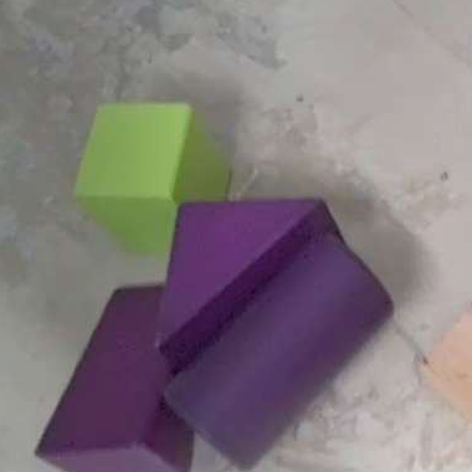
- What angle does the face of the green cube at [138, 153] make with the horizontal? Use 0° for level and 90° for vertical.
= 1°
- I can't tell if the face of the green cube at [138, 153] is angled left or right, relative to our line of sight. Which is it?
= left
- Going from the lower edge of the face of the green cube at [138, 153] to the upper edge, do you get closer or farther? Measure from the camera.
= farther
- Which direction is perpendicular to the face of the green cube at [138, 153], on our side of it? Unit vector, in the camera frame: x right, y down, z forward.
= x=-0.37, y=-0.51, z=-0.78
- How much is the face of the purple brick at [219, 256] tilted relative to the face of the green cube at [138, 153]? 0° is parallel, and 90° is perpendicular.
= 2°
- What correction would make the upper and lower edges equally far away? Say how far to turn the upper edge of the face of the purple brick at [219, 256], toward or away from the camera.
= turn it 31° toward the camera
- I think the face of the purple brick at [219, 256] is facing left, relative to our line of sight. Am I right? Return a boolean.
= true
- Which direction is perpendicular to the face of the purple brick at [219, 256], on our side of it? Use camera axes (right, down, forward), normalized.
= x=-0.34, y=-0.49, z=-0.80
